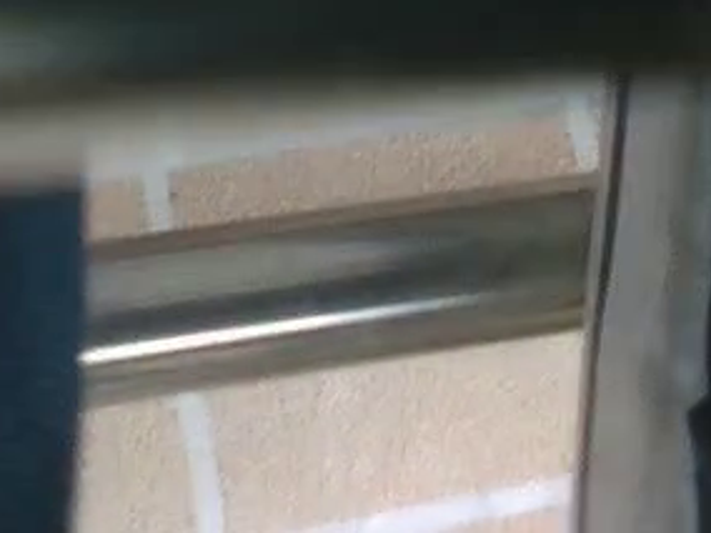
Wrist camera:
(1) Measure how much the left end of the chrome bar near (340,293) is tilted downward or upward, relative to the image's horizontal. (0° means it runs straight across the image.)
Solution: Downward by 11°.
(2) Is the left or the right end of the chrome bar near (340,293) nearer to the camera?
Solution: The left end.
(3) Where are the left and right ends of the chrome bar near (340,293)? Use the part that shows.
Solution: (77,343) and (605,243)
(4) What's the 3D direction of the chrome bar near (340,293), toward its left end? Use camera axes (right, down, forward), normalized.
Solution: [-0.92, 0.18, -0.35]
